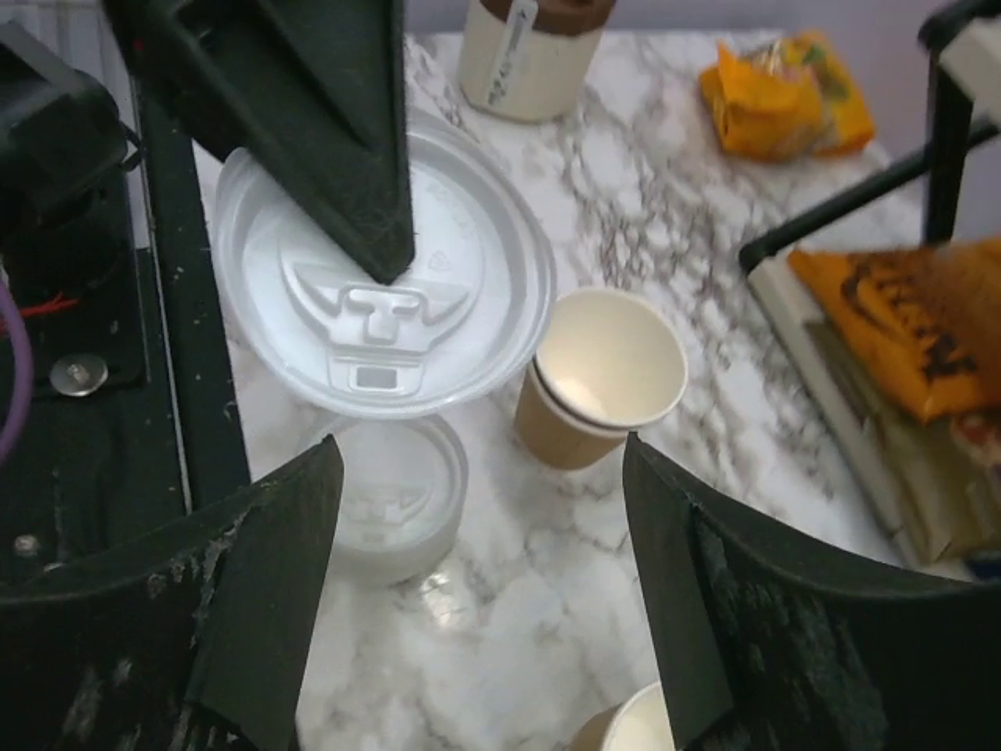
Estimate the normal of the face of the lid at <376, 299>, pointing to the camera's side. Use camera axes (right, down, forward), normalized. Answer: (0.36, -0.22, -0.91)
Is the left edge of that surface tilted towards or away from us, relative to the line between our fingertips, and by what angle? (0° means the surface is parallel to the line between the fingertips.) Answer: 21° towards.
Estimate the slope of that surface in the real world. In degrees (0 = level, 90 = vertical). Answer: 18°.
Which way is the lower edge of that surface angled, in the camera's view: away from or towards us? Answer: Towards.
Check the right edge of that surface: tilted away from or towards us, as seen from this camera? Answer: Away.
